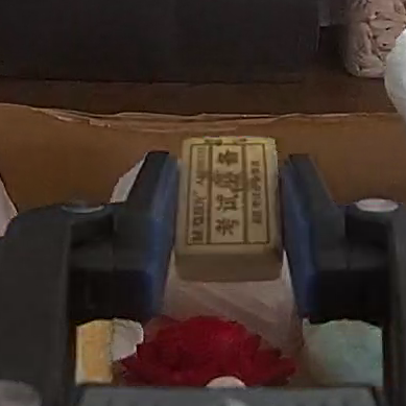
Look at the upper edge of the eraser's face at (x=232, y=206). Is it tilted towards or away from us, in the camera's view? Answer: Away.
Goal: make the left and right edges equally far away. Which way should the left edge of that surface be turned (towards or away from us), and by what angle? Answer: Turn it towards us by 5 deg.
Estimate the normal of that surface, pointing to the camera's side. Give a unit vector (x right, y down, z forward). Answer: (-0.10, -0.59, -0.80)
